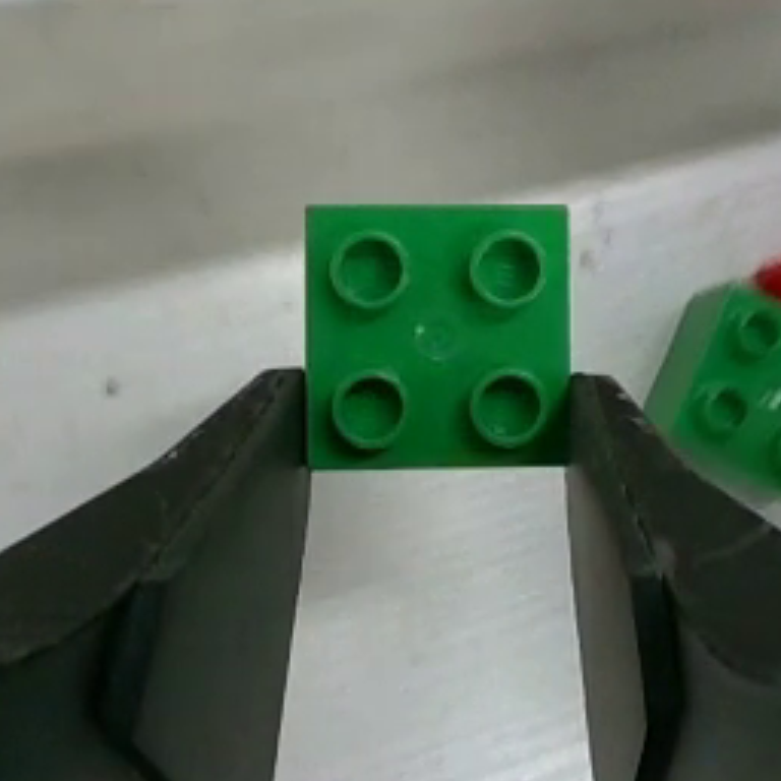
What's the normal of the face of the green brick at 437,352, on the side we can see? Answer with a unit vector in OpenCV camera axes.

[-0.08, 0.01, -1.00]

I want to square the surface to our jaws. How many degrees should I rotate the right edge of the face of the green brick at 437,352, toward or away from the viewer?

turn it 1° toward the viewer

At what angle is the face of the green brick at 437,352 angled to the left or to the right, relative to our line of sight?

2° to the left

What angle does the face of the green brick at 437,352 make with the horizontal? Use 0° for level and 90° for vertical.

13°

